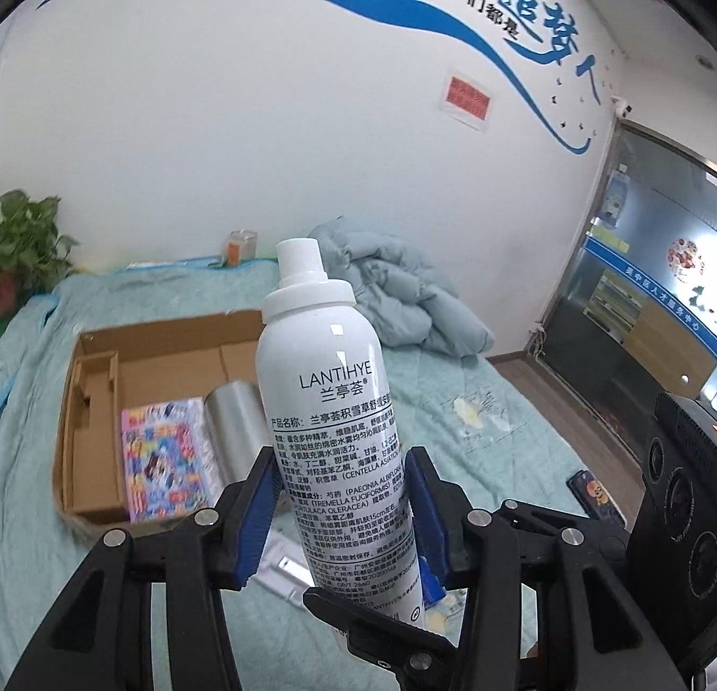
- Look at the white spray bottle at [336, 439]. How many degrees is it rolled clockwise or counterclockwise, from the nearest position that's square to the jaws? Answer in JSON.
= {"direction": "CCW", "degrees": 12}
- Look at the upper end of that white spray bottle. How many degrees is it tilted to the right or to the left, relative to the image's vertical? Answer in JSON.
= {"direction": "left", "degrees": 12}
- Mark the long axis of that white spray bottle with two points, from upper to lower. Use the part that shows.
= [296, 238] and [381, 635]
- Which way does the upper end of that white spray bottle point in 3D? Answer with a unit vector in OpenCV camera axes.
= (-0.20, -0.98, 0.04)
